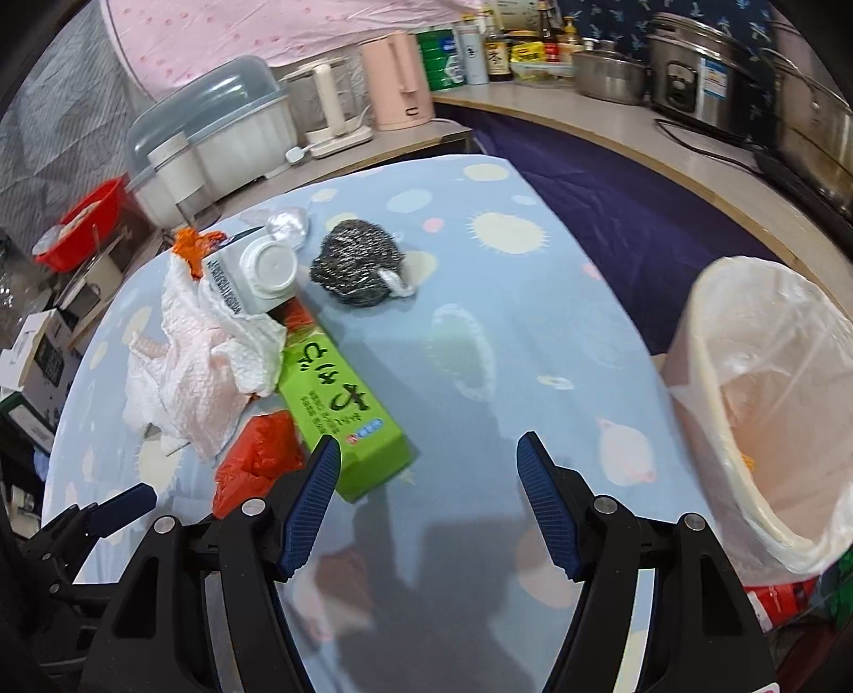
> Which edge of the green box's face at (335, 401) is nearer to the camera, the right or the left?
right
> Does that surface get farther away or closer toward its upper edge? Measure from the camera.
farther away
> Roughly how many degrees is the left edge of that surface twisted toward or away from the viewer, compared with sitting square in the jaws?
away by 7 degrees
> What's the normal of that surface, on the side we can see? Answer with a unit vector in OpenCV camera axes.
(-0.12, -0.67, -0.73)
